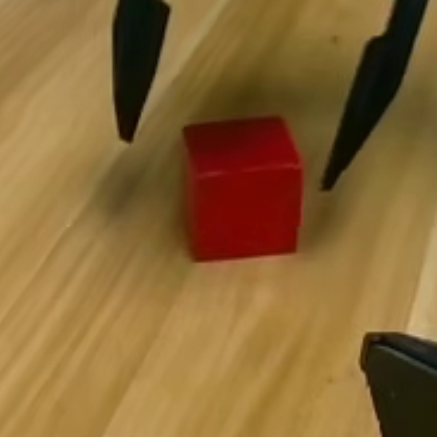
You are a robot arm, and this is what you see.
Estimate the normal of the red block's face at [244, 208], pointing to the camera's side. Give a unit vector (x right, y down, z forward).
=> (0.17, 0.47, -0.87)
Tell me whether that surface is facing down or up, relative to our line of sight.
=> Down.
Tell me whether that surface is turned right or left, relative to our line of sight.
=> Right.
